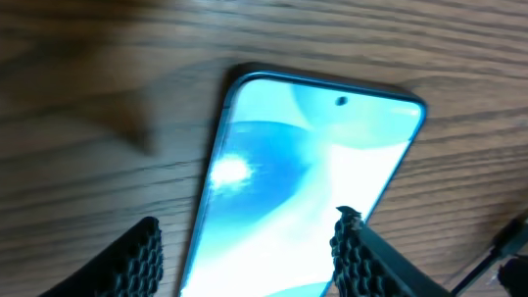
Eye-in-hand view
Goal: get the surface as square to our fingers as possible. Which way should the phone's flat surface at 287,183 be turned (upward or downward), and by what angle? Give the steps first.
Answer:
Normal (right, down, forward): [0.26, 0.55, -0.79]
Fingers: [-0.06, -0.51, 0.86]
Result: turn it 3 deg upward
